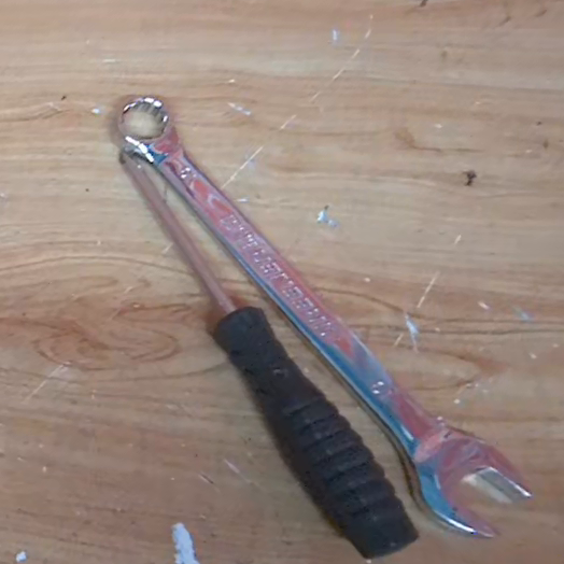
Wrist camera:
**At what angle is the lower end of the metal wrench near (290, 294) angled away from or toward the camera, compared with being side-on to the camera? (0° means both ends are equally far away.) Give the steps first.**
Ends: lower (506, 529); upper (121, 108)
Axis, upper to lower (right, down, forward): (0.62, 0.76, -0.19)
Result: toward by 11°

